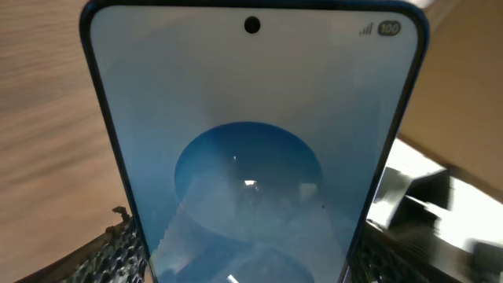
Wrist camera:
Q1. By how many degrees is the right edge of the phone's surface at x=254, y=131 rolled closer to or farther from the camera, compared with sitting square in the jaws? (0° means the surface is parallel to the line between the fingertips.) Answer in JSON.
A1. {"direction": "closer", "degrees": 2}

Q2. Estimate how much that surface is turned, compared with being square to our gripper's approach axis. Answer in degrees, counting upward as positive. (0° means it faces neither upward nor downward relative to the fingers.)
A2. -3

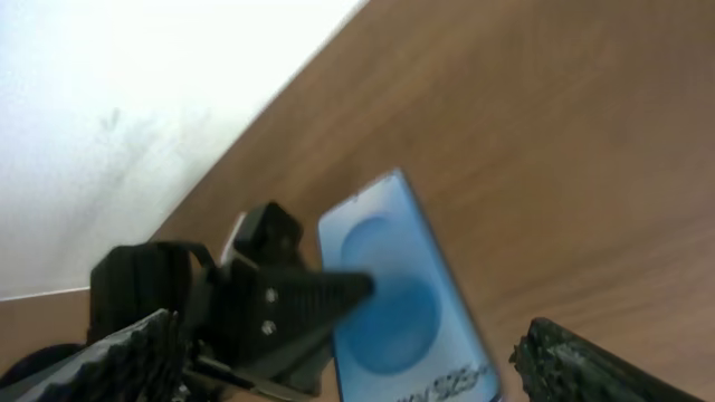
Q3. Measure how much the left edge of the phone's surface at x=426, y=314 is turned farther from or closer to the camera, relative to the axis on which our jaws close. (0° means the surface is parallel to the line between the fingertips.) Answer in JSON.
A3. {"direction": "farther", "degrees": 35}

